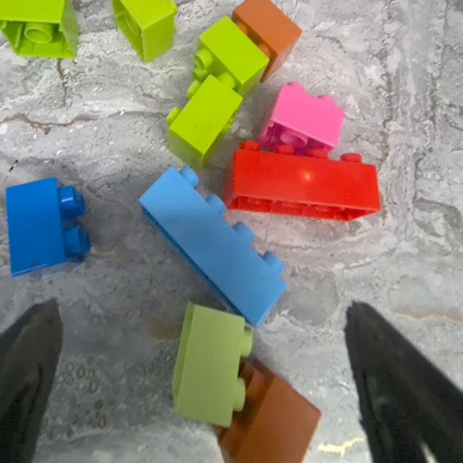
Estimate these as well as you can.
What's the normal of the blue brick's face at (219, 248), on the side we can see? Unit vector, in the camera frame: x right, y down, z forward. x=0.16, y=-0.09, z=-0.98
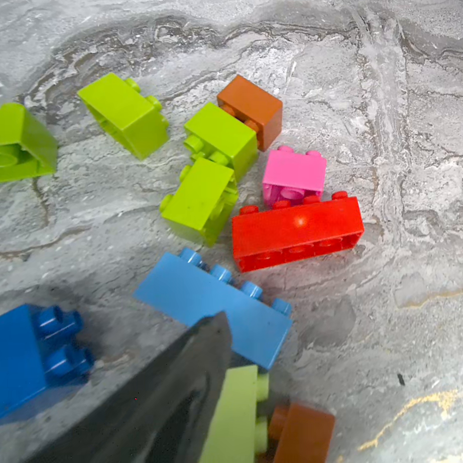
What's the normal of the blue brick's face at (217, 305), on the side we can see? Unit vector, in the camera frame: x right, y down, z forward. x=-0.13, y=-0.28, z=-0.95
